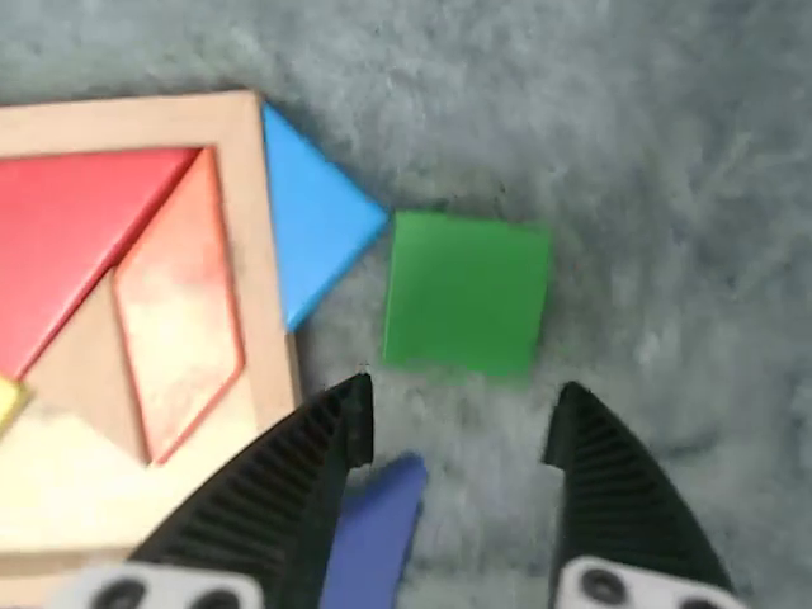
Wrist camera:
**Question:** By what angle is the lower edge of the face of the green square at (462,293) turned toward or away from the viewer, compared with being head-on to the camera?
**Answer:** 15° away

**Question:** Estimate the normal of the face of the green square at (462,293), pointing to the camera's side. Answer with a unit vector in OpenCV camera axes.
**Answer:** (-0.02, 0.28, -0.96)

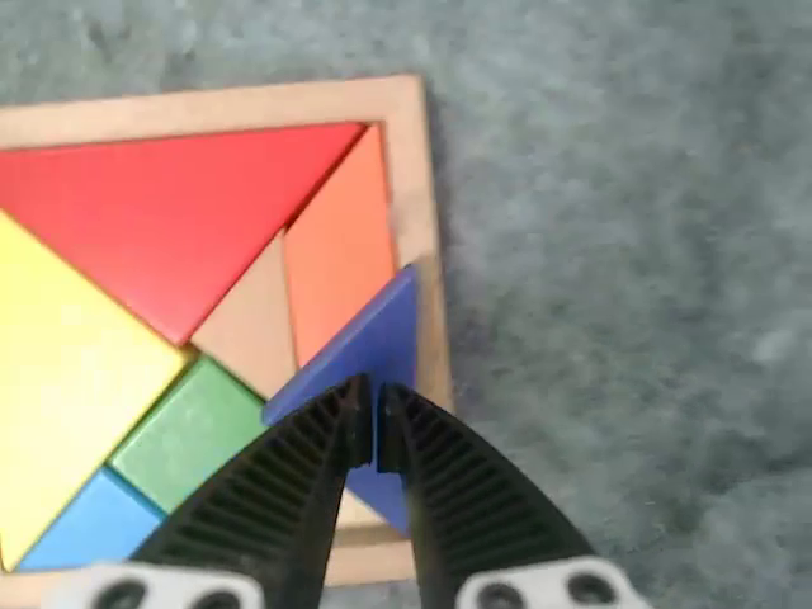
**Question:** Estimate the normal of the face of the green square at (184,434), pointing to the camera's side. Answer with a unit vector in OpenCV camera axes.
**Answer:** (0.00, 0.07, -1.00)

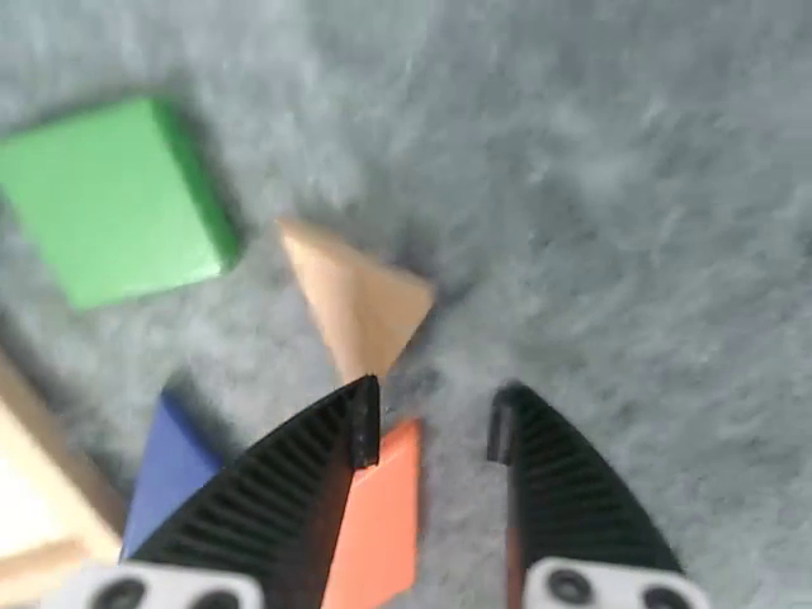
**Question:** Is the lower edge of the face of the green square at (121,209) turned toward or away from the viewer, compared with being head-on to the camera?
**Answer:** Away

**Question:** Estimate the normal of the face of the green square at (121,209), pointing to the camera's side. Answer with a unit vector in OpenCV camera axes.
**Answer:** (-0.06, 0.42, -0.90)

